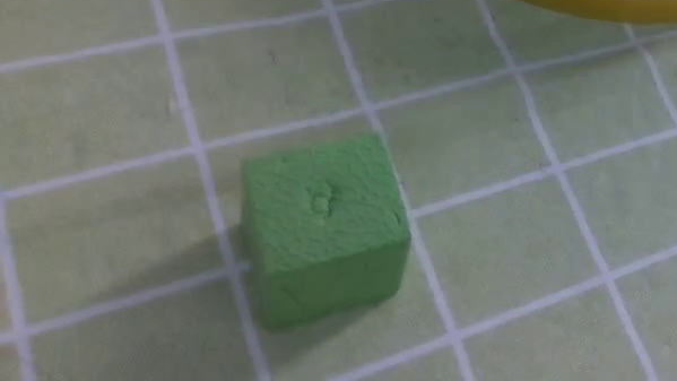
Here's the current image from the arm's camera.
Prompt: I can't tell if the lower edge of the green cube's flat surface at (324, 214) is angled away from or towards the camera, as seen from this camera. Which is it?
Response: Towards

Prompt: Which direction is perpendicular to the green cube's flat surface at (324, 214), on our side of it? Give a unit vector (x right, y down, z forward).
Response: x=0.04, y=-0.48, z=-0.88

